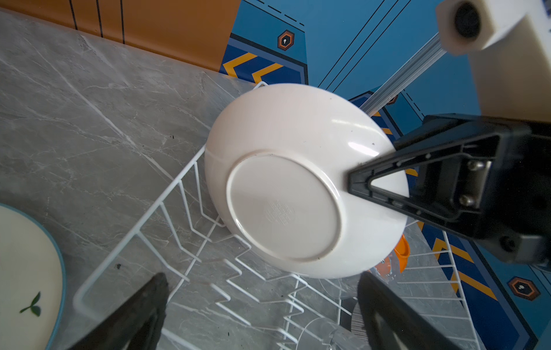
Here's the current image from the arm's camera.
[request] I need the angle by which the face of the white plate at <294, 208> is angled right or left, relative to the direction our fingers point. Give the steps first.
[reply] Normal (right, down, forward): [-0.30, 0.45, -0.84]
Fingers: [-0.06, -0.46, 0.89]
Result: Left by 21°.
